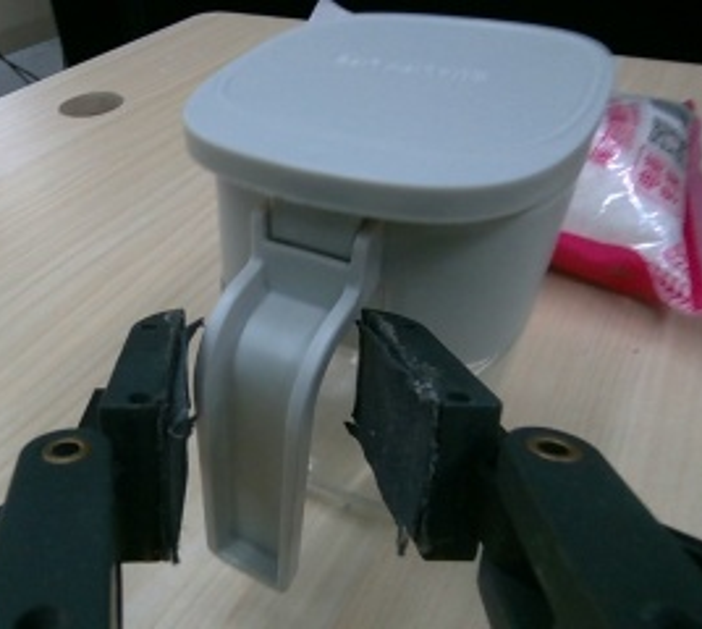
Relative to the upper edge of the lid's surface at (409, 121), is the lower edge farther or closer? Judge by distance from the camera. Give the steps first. Normal (right, down, forward): (0.09, -0.74, -0.67)
Result: Closer.
